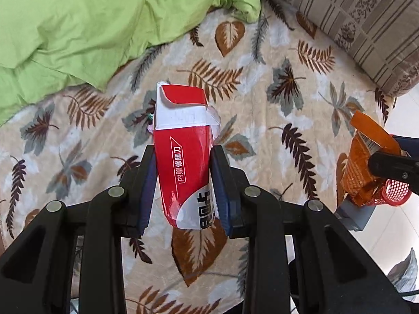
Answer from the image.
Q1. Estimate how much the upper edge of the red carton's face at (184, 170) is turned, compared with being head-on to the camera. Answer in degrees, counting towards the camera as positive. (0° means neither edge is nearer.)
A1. 15

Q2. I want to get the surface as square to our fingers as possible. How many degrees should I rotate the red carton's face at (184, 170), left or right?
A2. Turn it 2° right

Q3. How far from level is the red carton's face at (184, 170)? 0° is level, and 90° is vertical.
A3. 30°

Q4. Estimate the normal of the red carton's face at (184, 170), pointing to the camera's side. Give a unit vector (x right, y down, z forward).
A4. (0.09, 0.19, -0.98)

